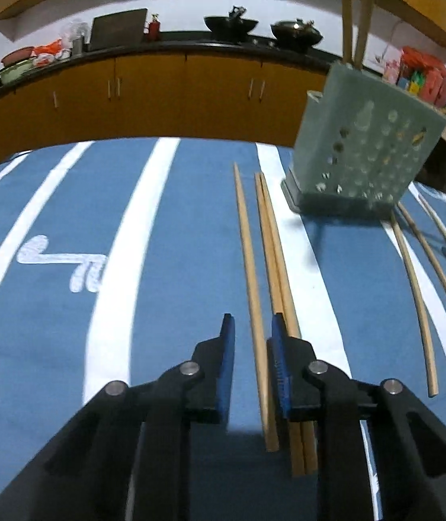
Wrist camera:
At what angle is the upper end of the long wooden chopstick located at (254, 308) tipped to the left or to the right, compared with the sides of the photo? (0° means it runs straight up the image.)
to the left by 7 degrees
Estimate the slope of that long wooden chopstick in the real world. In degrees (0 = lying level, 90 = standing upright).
0 degrees
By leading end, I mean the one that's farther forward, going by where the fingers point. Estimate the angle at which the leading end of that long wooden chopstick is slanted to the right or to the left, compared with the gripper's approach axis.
to the left by 7 degrees
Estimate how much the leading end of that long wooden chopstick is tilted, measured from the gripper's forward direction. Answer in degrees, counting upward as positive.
36
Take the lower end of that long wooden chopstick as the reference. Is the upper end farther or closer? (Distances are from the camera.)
farther
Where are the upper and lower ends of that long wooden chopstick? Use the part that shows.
(237, 162) and (272, 451)
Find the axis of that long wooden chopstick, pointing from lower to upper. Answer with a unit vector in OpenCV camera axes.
x=-0.03, y=-0.77, z=0.63
